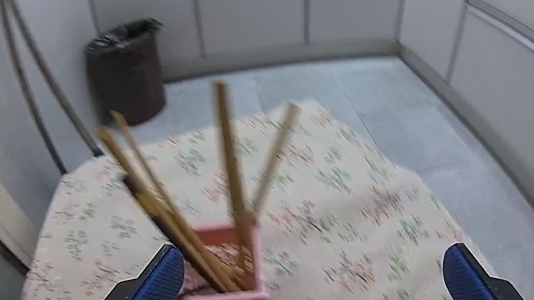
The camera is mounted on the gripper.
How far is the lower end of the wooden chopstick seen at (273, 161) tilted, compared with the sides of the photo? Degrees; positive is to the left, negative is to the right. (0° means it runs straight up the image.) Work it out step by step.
Ends: lower (252, 217); upper (295, 104)
Result: 21
